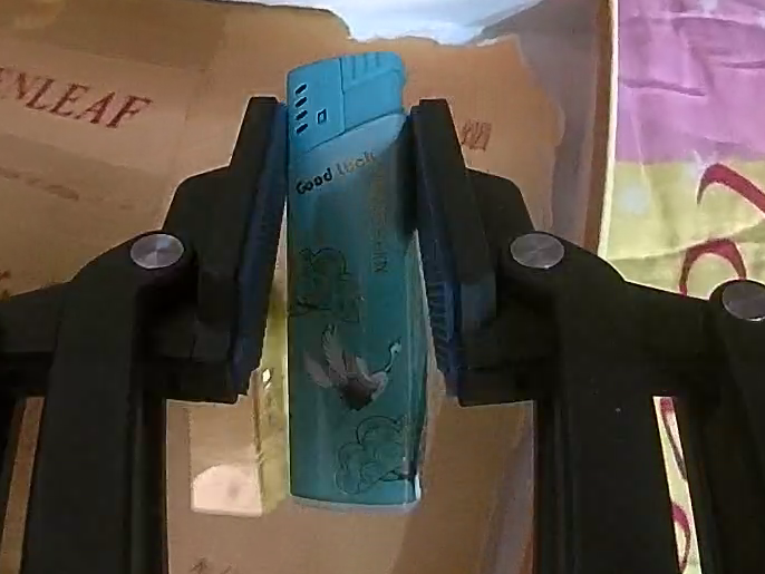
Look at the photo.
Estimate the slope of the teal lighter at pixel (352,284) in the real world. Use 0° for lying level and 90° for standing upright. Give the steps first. Ends: upper (344,52); lower (361,510)
Axis, lower to upper (right, down, forward): (-0.05, -1.00, 0.02)
Up: (-0.14, -0.12, -0.98)
Result: 6 deg
